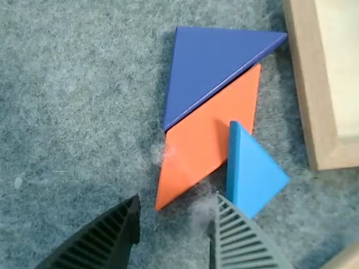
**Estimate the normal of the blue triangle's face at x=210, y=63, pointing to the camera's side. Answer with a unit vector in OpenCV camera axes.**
[-0.08, -0.18, -0.98]

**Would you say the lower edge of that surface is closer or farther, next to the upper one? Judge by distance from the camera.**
Closer

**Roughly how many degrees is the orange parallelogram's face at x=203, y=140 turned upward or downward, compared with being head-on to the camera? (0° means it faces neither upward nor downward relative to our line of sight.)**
7 degrees up

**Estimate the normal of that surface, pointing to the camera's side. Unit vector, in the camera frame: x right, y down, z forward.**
[-0.05, -0.15, -0.99]

